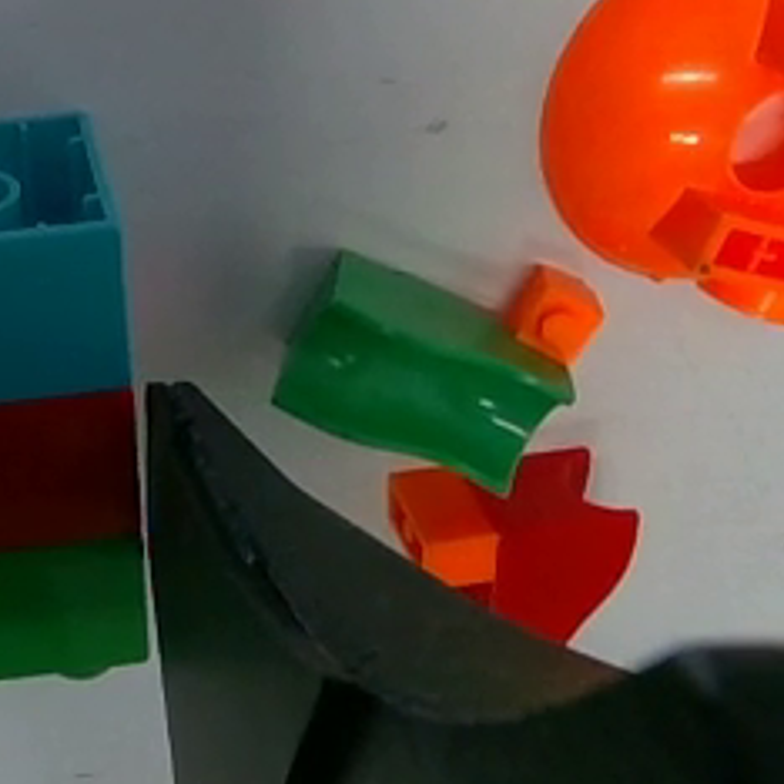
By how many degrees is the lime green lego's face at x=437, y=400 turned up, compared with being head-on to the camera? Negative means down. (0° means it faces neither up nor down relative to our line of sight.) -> -27
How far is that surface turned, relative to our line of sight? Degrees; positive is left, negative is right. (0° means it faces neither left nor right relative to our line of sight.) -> -19
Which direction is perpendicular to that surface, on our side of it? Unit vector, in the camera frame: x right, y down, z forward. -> x=0.27, y=0.43, z=-0.86
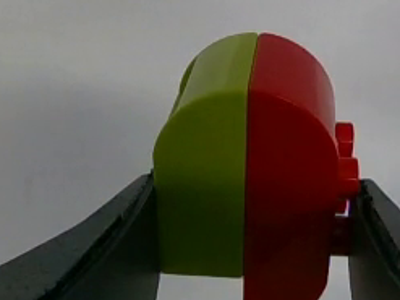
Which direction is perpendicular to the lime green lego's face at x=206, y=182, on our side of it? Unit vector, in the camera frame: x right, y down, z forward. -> x=-0.14, y=0.47, z=-0.87
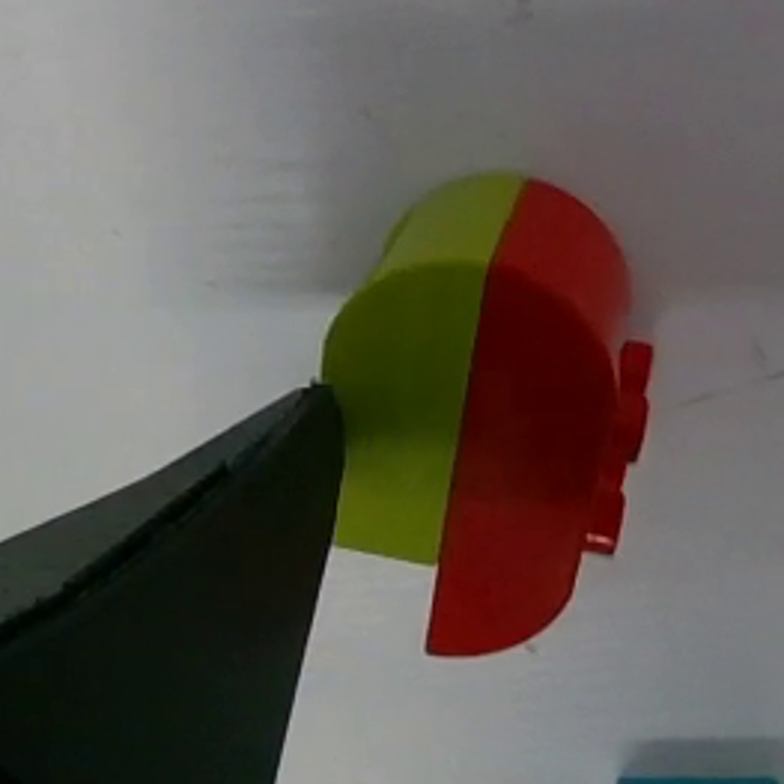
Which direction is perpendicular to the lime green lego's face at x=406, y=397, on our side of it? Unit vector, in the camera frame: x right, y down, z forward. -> x=-0.31, y=0.38, z=-0.87
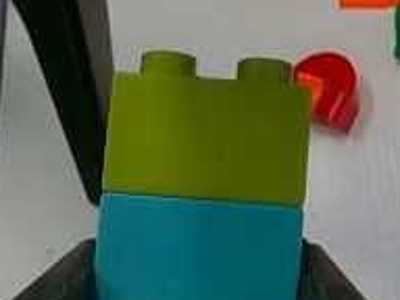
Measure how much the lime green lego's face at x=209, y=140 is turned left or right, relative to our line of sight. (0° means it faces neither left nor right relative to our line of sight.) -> left by 4 degrees
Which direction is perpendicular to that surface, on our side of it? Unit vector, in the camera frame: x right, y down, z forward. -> x=-0.08, y=-0.14, z=-0.99
